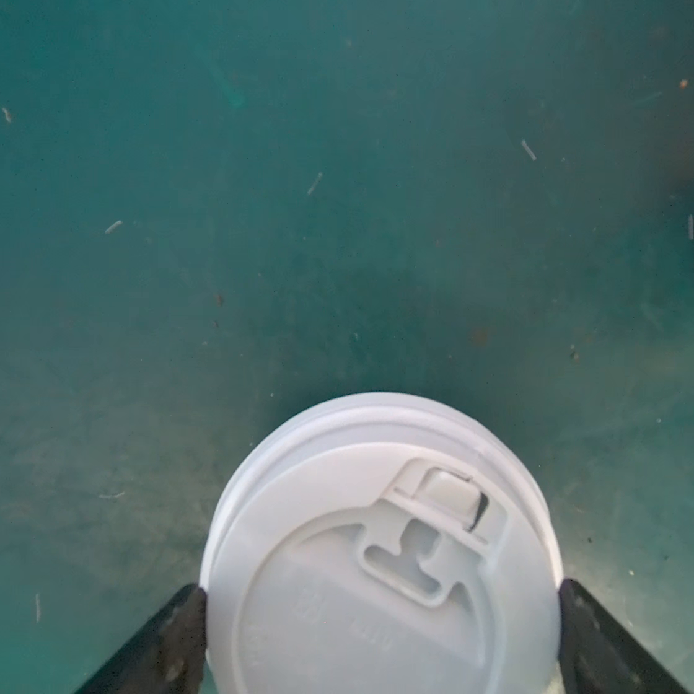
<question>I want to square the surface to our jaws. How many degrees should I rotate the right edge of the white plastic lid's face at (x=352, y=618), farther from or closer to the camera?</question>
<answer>0°</answer>
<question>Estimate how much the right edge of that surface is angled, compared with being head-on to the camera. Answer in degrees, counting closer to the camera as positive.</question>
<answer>4</answer>
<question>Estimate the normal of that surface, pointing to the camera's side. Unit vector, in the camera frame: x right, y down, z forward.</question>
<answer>(-0.08, 0.03, -1.00)</answer>
